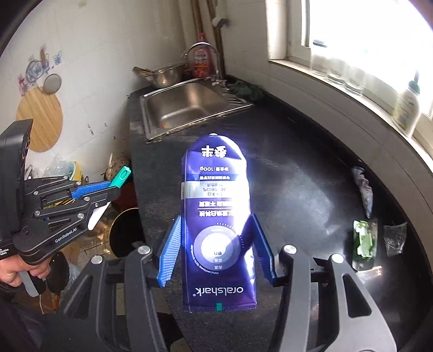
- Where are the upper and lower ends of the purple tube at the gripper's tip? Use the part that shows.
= x=214, y=134 and x=220, y=312
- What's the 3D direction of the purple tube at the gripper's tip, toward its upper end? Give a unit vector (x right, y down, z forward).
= (-0.03, -0.94, 0.35)
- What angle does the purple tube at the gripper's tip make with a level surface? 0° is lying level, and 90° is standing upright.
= 19 degrees
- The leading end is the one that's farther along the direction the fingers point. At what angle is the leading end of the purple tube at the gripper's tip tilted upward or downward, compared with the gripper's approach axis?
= 55 degrees up
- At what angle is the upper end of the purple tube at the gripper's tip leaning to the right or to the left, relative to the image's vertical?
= 2 degrees left
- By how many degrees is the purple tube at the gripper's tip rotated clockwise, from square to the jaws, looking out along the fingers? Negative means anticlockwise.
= -3
